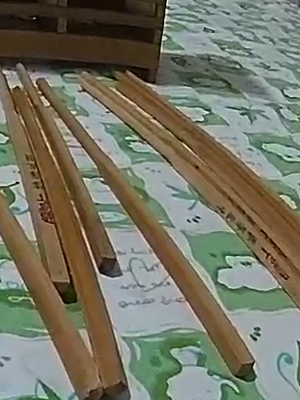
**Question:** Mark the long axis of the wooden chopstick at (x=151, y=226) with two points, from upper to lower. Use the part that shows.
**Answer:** (x=36, y=83) and (x=246, y=381)

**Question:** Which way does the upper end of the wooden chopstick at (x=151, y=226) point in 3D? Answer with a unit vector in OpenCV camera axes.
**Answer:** (-0.44, -0.52, 0.73)

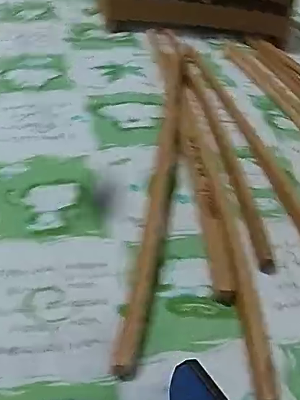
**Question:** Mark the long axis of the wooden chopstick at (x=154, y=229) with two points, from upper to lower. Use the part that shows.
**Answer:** (x=174, y=79) and (x=120, y=378)

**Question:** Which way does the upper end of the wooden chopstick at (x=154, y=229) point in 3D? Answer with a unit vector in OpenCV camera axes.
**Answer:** (0.13, -0.67, 0.73)

